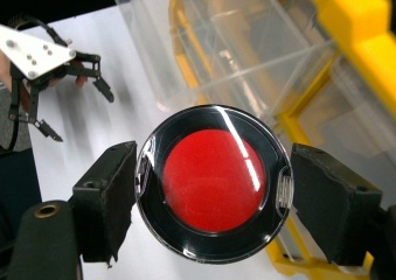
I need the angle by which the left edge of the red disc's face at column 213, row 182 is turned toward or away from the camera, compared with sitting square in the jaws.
1° away from the camera

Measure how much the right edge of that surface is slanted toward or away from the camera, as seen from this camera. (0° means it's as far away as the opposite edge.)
5° away from the camera

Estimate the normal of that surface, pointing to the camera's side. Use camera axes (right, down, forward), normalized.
x=0.03, y=-0.26, z=-0.97

